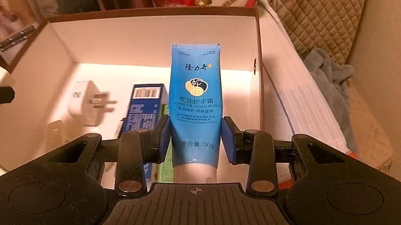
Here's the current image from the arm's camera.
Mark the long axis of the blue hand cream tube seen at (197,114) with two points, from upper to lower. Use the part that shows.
(198,44) and (195,183)
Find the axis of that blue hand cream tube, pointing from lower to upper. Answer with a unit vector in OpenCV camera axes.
[0.01, -0.90, 0.43]
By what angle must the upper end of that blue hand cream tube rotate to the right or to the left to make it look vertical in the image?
Turn it left by 1 degree.
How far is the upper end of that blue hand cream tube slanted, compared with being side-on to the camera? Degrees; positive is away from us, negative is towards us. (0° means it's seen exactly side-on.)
28
